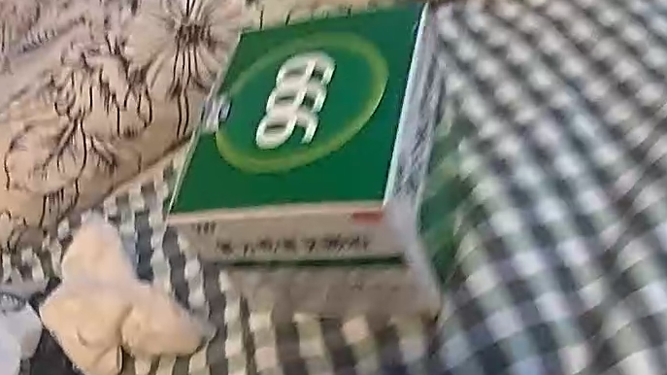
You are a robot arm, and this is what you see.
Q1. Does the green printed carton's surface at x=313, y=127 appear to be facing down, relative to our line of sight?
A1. no

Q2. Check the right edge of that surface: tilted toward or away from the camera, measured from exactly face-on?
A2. toward the camera

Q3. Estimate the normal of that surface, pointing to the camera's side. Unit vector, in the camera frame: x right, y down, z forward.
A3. x=-0.34, y=-0.56, z=-0.76

